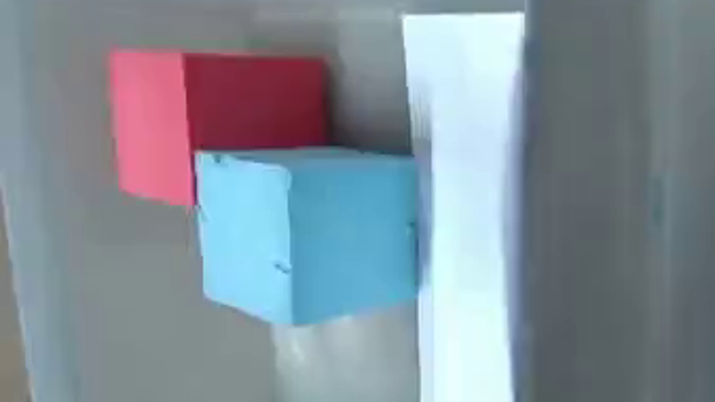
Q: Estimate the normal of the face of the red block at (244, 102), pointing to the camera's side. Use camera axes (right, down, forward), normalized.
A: [0.58, 0.06, -0.81]
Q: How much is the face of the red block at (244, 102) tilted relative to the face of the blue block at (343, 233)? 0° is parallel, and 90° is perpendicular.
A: 2°.
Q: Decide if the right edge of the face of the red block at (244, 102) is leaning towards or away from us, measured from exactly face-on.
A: Away.
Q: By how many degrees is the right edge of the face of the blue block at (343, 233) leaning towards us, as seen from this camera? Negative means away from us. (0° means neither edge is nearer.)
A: -34
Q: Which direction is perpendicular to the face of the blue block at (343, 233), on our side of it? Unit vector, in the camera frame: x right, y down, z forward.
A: [0.57, 0.04, -0.82]
